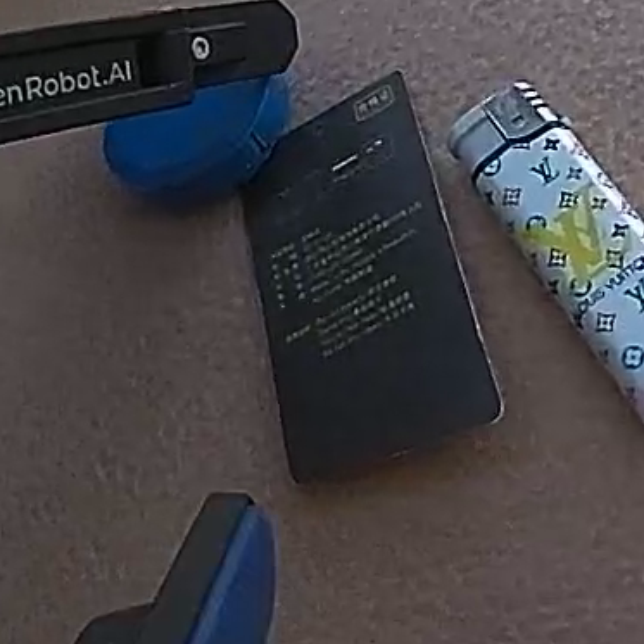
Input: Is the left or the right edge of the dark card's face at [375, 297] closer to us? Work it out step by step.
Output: Normal (right, down, forward): (-0.50, -0.35, -0.79)
Result: Right.
